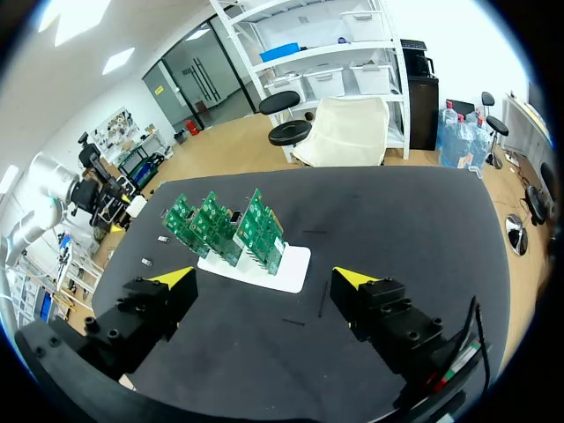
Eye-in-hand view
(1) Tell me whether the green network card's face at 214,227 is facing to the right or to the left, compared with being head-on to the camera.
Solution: right
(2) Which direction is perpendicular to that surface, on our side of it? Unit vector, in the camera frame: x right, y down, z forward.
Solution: [0.89, 0.04, -0.46]
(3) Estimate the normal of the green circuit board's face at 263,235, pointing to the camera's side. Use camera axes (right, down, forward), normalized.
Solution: [0.90, 0.07, -0.43]
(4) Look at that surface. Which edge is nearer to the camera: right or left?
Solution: left
